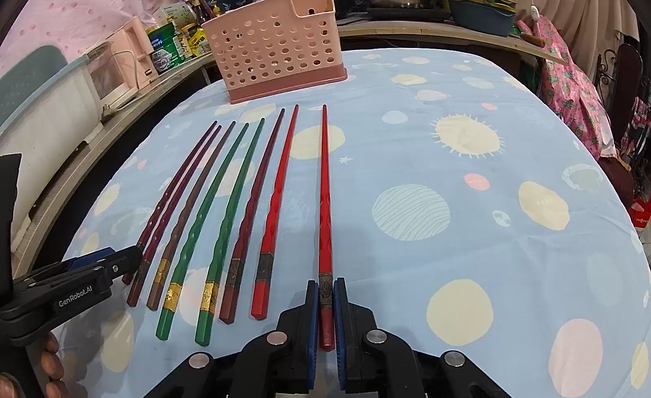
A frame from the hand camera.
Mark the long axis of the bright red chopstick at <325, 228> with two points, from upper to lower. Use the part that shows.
<324, 105> and <326, 351>

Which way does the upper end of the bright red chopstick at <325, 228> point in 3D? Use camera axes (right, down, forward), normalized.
(-0.01, -0.70, 0.71)

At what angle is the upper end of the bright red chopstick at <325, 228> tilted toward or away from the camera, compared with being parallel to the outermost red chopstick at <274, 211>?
Away from the camera by 1°

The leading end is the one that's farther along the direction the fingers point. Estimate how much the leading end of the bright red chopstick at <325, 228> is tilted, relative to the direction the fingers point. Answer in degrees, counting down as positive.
-36

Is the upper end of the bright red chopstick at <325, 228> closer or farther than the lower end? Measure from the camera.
Farther

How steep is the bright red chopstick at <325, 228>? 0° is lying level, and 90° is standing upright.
1°

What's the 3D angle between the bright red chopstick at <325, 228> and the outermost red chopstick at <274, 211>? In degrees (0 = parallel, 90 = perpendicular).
1°

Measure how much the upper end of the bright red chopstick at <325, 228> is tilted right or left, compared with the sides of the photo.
0°

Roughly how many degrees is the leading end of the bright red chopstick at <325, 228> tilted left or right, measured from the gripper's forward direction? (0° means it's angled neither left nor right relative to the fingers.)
Left by 1°

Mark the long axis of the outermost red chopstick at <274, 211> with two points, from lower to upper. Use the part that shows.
<258, 319> and <296, 104>

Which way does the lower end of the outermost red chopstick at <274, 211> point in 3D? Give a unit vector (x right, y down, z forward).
(0.00, 0.72, -0.70)

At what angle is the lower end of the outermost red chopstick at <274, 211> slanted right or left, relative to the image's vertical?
Left by 10°

